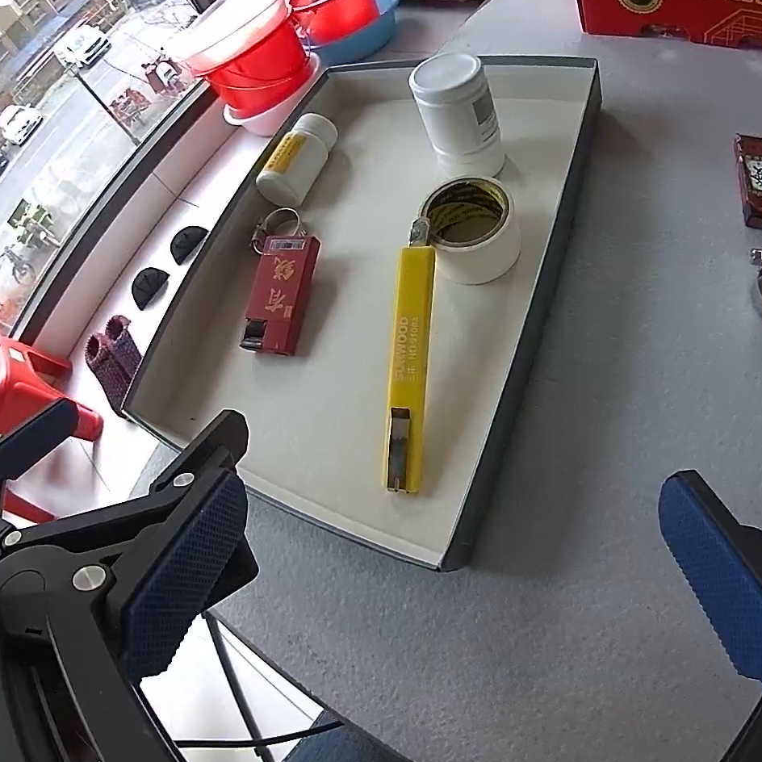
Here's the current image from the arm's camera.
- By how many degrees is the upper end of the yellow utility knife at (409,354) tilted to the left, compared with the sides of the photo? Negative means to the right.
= -4
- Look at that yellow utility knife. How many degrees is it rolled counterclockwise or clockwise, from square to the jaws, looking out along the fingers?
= CW by 4 deg.
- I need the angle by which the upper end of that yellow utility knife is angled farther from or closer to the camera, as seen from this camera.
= Farther by 7 deg.
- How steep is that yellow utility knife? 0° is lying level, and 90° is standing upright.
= 15 deg.
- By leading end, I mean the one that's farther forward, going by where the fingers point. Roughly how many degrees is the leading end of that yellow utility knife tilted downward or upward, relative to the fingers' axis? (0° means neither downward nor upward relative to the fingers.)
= Up by 65 deg.
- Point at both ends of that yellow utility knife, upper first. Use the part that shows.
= (420,218) and (400,491)
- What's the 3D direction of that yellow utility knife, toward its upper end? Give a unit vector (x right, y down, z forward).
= (0.08, -1.00, 0.06)
